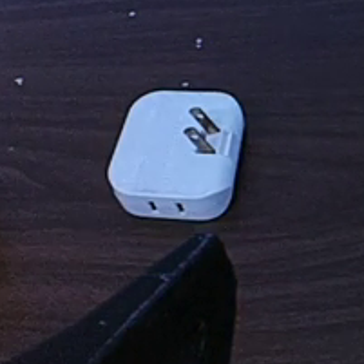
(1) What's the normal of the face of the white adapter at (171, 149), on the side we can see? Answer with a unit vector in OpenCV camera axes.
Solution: [-0.23, -0.60, -0.76]
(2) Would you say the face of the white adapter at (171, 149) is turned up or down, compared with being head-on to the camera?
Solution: Up.
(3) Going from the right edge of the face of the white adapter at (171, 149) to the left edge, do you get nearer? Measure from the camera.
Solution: No.
